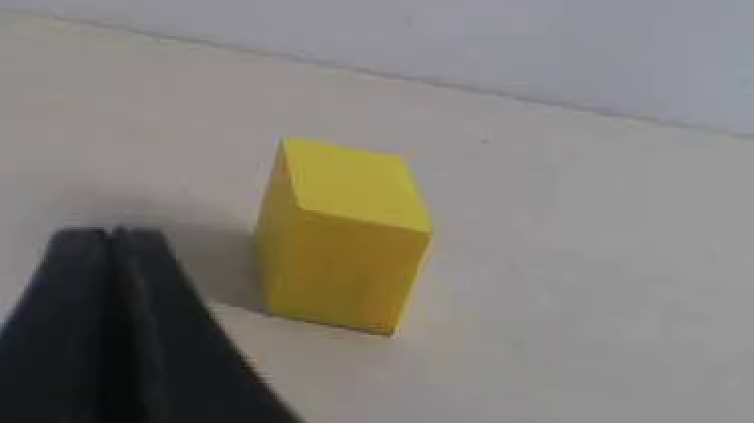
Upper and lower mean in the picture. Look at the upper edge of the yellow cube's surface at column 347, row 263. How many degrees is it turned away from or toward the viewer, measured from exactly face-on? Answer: Toward by 42°.
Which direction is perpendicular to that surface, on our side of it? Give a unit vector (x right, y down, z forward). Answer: [0.11, 0.63, -0.77]
